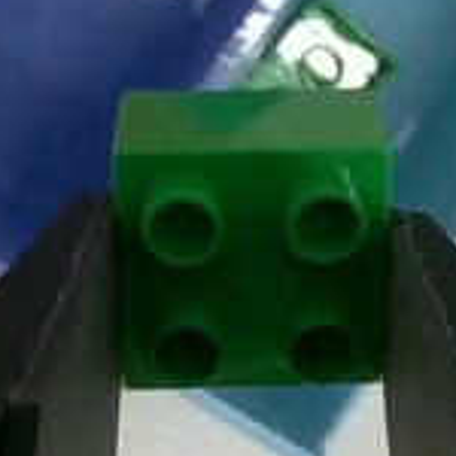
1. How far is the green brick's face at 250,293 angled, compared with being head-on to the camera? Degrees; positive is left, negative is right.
-1
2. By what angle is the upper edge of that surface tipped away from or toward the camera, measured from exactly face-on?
toward the camera by 26 degrees
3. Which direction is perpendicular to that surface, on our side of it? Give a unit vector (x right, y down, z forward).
(0.00, 0.40, -0.92)
